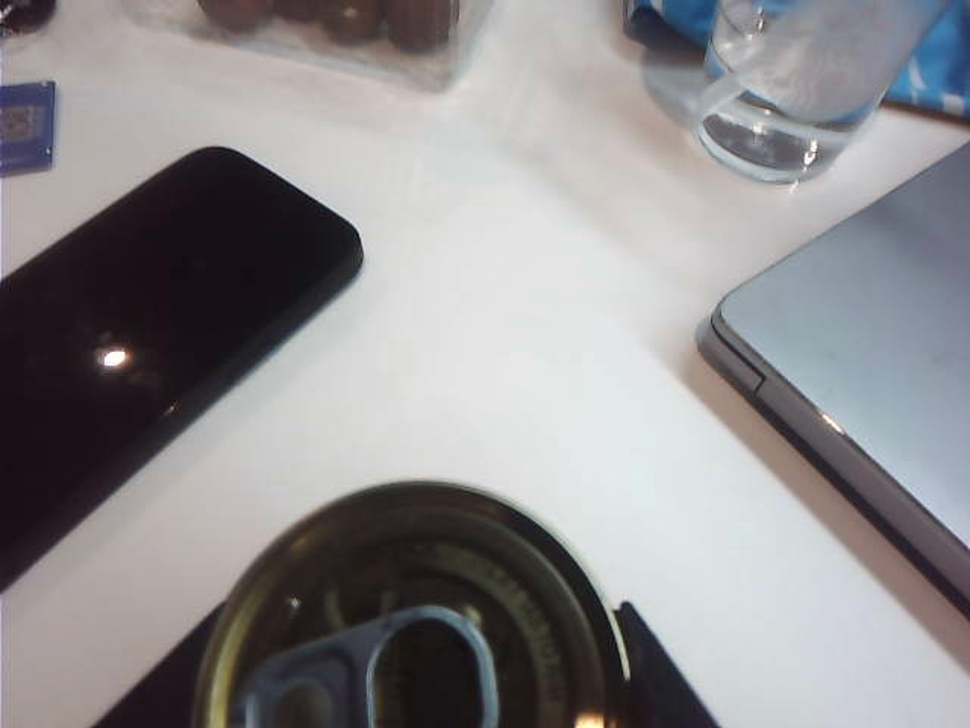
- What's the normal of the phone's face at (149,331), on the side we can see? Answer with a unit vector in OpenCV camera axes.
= [0.01, -0.53, -0.85]
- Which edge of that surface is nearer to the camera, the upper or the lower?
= Lower.
